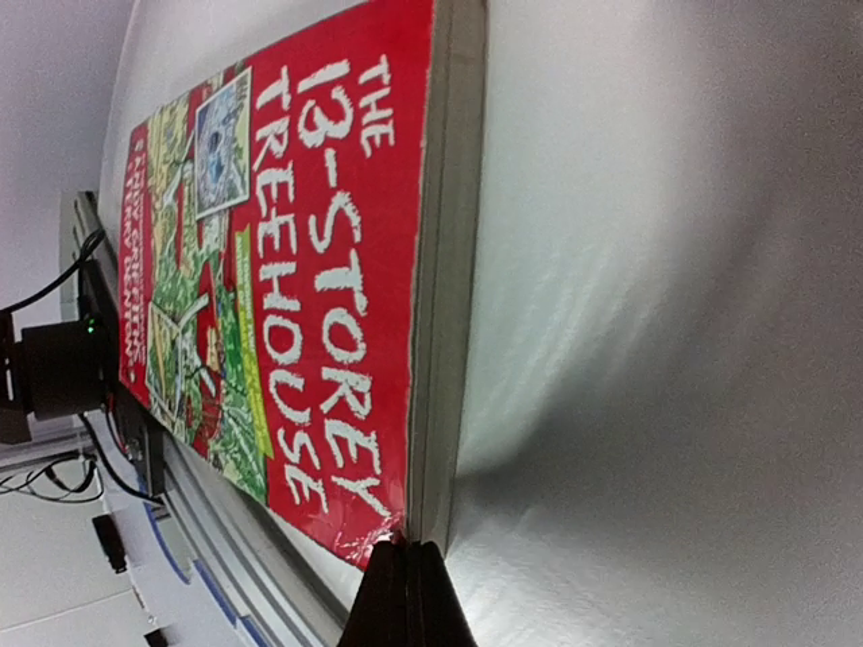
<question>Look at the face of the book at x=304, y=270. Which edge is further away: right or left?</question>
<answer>left</answer>
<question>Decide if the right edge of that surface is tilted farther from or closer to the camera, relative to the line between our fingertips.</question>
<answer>closer</answer>
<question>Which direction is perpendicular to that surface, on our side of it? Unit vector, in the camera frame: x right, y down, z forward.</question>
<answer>[-0.61, 0.09, -0.78]</answer>
